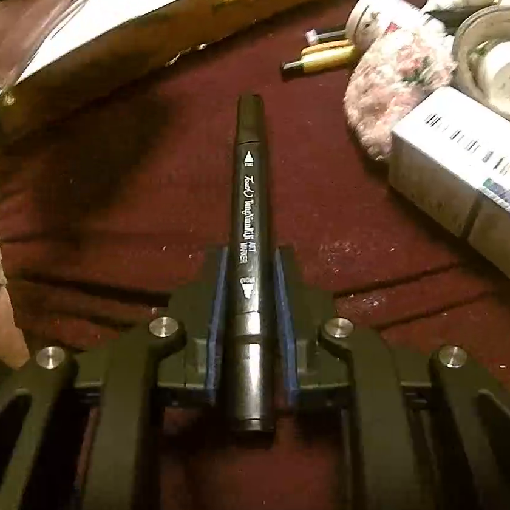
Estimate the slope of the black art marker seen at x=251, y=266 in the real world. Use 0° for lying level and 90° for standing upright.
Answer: 4°
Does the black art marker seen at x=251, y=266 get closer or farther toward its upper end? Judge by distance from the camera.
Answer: farther
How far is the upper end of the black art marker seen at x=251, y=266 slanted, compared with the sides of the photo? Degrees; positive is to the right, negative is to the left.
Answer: 0
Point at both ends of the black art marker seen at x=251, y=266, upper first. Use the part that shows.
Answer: x=251, y=94 and x=250, y=435
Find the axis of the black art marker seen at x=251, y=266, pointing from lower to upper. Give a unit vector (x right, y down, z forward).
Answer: [0.00, -0.87, 0.48]
